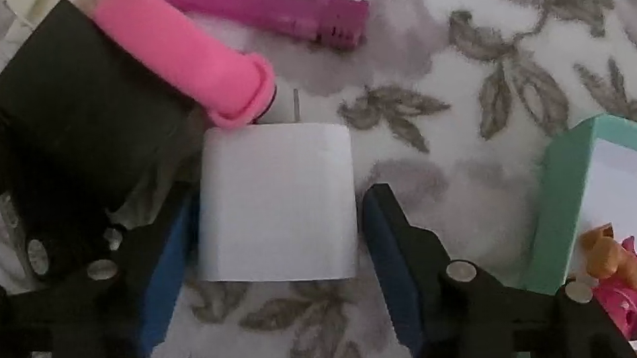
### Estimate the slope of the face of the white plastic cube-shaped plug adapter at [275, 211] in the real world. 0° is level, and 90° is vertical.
4 deg

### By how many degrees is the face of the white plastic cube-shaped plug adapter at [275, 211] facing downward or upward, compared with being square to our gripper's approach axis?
upward by 36 deg

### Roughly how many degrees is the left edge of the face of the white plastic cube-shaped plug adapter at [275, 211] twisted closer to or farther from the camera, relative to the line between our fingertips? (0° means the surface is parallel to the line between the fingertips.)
farther from the camera by 2 deg

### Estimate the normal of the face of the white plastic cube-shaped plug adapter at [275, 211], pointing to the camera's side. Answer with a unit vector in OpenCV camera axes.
(0.07, -0.14, -0.99)

